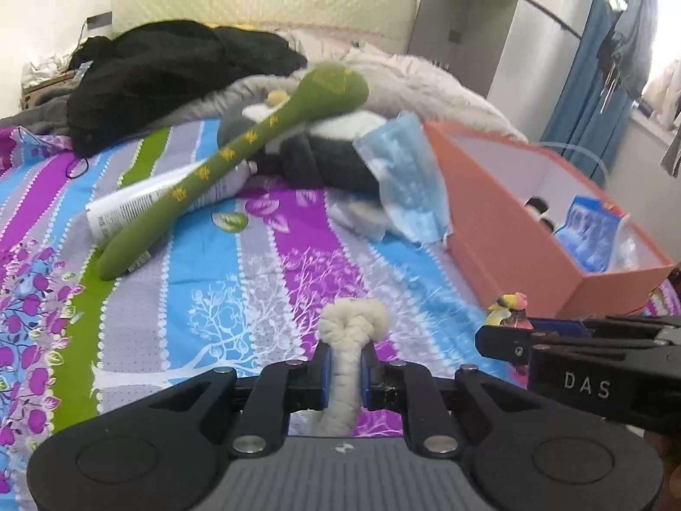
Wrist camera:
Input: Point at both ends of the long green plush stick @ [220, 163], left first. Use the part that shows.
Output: [100, 277] and [358, 71]
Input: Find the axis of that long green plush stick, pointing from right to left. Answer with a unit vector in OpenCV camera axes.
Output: x=-0.60, y=0.68, z=-0.41
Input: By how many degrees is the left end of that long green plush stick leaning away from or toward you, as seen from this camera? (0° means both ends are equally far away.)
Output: toward by 26 degrees
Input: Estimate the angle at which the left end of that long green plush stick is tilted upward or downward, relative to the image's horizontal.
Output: down by 39 degrees
